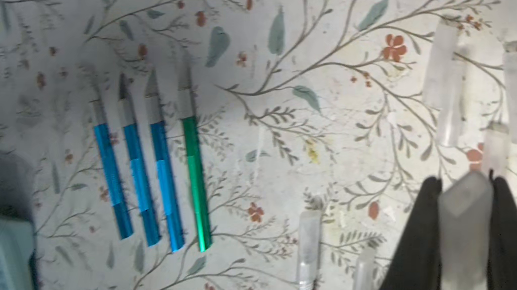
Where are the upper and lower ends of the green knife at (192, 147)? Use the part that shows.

(180, 53) and (206, 250)

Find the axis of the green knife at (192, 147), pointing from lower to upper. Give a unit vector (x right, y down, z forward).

x=-0.21, y=-0.96, z=-0.21

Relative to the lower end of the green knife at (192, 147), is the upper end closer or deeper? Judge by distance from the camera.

Closer

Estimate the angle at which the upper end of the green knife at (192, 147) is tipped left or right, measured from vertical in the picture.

7 degrees left

